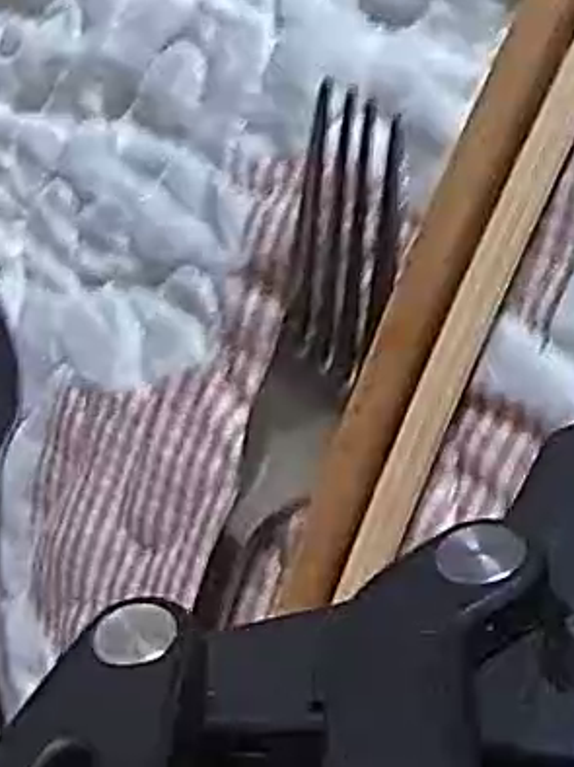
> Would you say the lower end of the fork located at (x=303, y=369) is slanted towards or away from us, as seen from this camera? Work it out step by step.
Ends: lower (x=233, y=638); upper (x=391, y=104)
Axis, upper to lower (right, down, forward): (-0.31, 0.93, 0.17)
Result: away from us
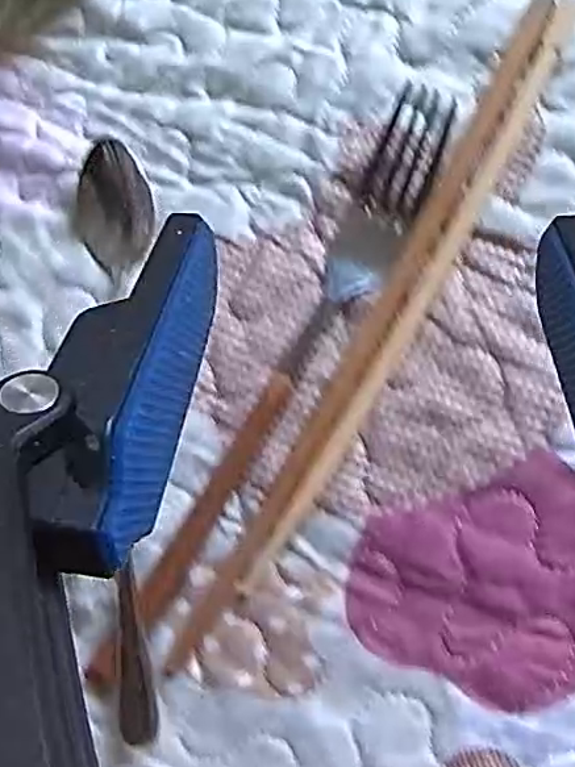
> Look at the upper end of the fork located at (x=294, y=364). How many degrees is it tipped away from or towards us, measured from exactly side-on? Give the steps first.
Ends: upper (x=443, y=96); lower (x=138, y=622)
Axis, lower to upper (right, down, forward): (0.49, -0.87, 0.00)
Result: away from us by 2°
